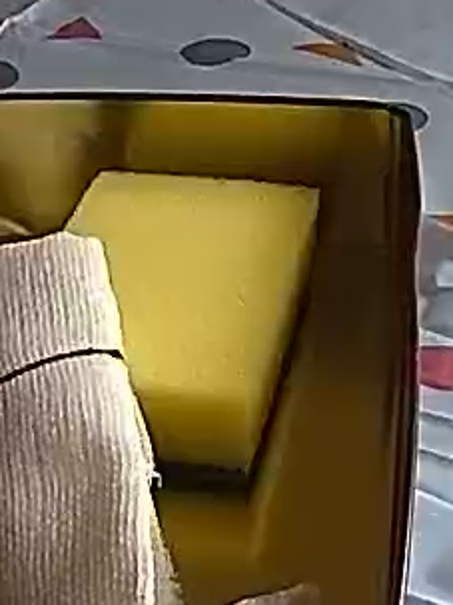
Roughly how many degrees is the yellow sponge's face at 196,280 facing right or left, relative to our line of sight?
3° left
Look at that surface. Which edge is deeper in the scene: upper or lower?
the upper edge
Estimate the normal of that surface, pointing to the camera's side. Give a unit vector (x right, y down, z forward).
[-0.01, -0.80, -0.60]
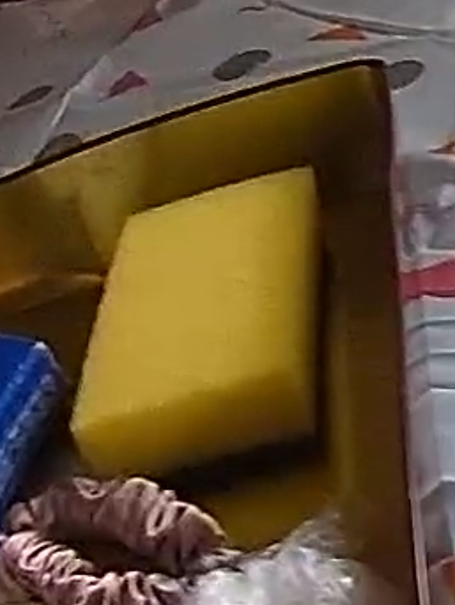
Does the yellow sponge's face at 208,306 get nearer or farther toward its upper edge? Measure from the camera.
farther
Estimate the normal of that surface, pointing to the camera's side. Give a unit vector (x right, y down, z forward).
[-0.32, -0.76, -0.57]
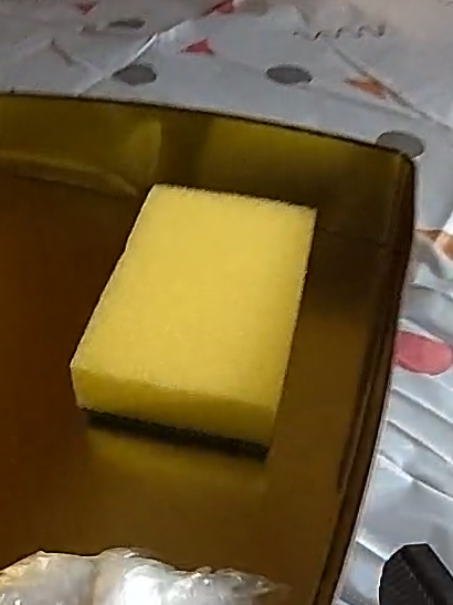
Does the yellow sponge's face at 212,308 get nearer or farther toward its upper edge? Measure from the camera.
farther
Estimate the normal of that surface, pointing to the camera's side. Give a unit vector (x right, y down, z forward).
[0.03, -0.67, -0.74]
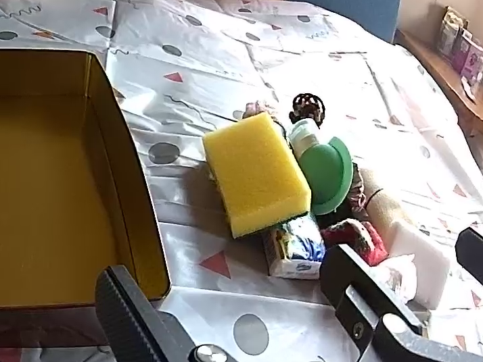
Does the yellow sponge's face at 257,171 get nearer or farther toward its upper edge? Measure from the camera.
farther
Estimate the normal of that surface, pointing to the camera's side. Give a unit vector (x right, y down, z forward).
[-0.10, -0.62, -0.78]
